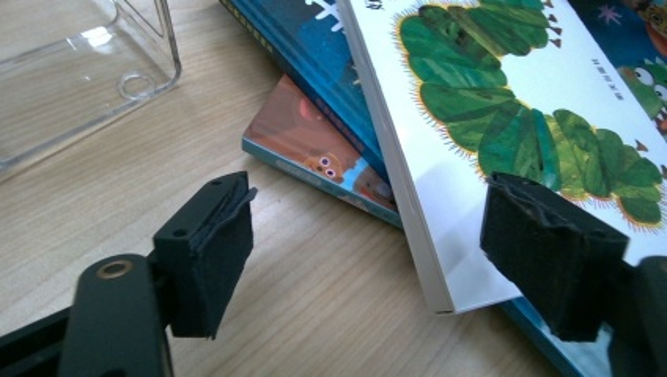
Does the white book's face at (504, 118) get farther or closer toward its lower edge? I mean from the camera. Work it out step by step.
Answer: Normal (right, down, forward): x=0.20, y=-0.41, z=-0.89
Result: Closer.
